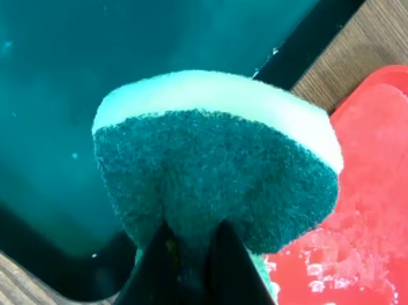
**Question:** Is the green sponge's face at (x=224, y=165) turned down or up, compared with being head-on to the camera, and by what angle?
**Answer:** 44 deg down

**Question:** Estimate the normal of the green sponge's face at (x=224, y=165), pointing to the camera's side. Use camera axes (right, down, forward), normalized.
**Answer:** x=-0.02, y=0.68, z=-0.73

